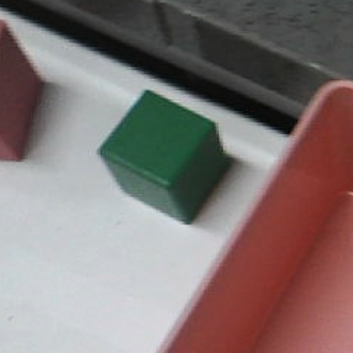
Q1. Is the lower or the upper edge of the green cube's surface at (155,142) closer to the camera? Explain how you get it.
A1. Normal (right, down, forward): (-0.24, -0.45, -0.86)
Result: Lower.

